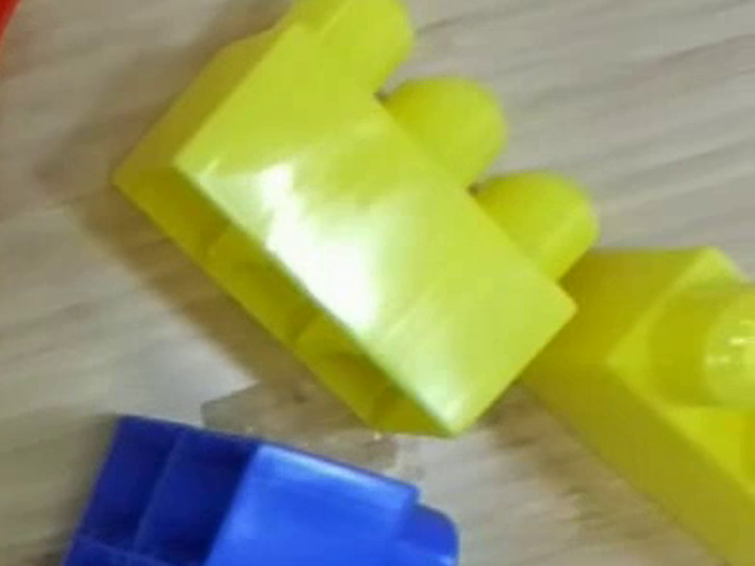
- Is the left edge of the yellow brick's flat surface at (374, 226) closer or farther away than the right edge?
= closer
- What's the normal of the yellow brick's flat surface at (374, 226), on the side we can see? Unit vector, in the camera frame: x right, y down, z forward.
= [0.53, 0.03, -0.85]
